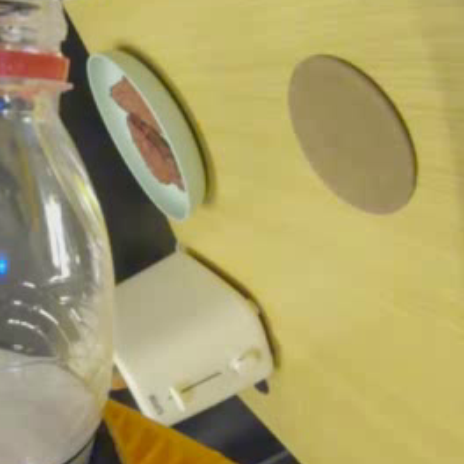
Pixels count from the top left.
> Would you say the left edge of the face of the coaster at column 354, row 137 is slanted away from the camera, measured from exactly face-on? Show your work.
Normal (right, down, forward): [-0.83, 0.48, -0.29]
Result: Yes.
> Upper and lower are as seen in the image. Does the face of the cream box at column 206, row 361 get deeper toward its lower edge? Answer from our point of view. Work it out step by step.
Normal (right, down, forward): [0.42, 0.24, -0.87]
Result: Yes.
